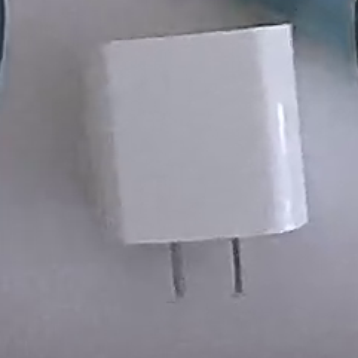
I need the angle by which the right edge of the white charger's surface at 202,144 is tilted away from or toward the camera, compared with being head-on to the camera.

2° toward

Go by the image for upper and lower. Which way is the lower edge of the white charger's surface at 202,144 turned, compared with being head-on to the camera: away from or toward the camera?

away

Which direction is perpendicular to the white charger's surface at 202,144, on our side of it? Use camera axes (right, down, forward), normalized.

(-0.06, 0.21, -0.98)

